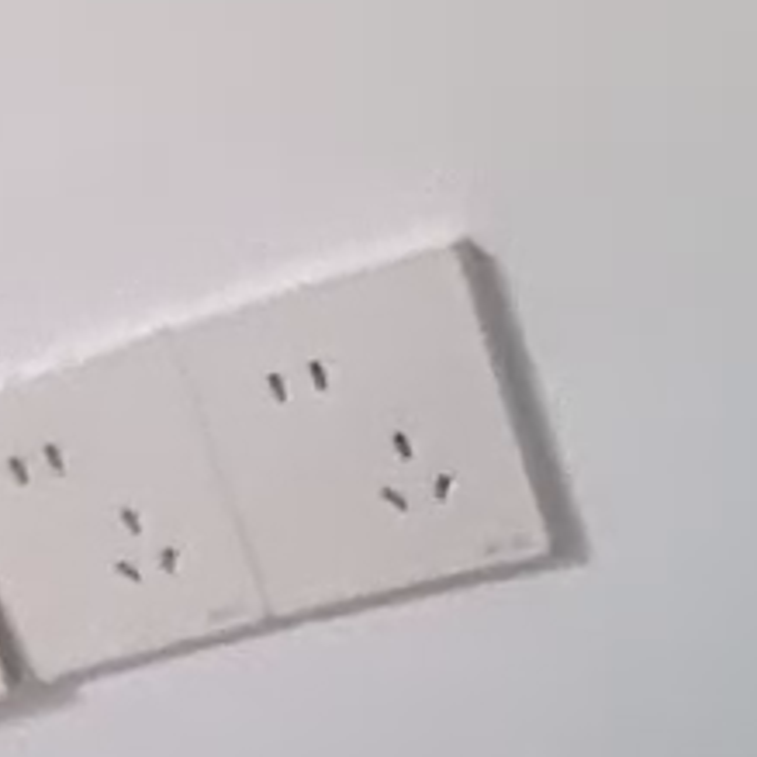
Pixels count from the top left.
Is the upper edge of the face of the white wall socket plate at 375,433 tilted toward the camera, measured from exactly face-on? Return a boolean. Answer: True
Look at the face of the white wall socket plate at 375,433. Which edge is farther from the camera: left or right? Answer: The left edge
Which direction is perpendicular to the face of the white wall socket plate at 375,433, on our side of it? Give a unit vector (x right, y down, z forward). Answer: x=-0.35, y=0.34, z=-0.87
